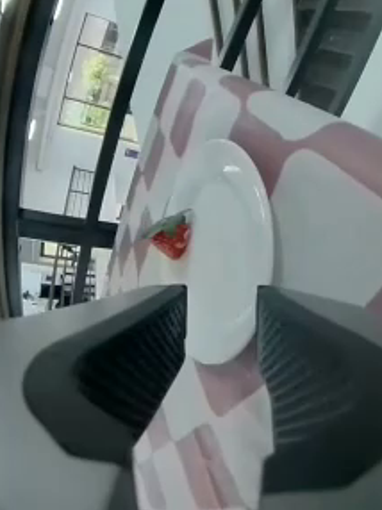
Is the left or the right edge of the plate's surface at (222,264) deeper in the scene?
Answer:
Left
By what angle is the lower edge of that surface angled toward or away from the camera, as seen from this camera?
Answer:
0 degrees
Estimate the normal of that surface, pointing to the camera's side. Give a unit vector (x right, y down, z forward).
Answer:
(-0.91, -0.03, -0.41)
